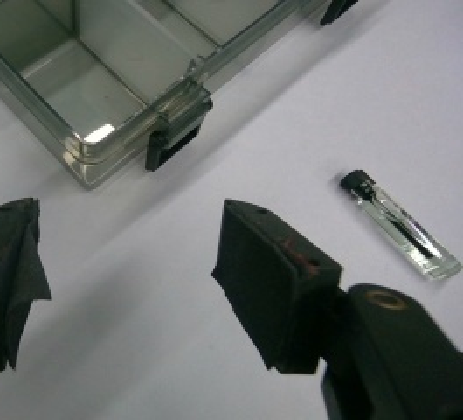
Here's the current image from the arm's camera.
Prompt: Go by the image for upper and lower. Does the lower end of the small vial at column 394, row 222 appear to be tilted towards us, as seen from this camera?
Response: nope

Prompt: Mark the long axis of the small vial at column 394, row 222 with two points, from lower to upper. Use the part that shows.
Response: column 447, row 277 and column 348, row 174

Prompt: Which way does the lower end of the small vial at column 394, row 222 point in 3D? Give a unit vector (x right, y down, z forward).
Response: x=0.65, y=0.75, z=0.13

